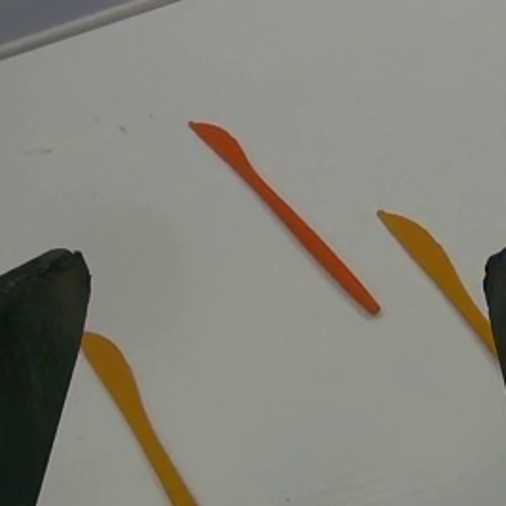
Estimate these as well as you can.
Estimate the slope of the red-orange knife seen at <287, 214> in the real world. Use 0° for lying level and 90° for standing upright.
1 deg
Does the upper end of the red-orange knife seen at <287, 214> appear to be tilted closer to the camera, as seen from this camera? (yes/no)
no
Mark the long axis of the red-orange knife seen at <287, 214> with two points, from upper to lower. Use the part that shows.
<196, 116> and <378, 313>
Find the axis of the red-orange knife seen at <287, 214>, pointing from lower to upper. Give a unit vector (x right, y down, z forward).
x=-0.45, y=-0.56, z=0.69
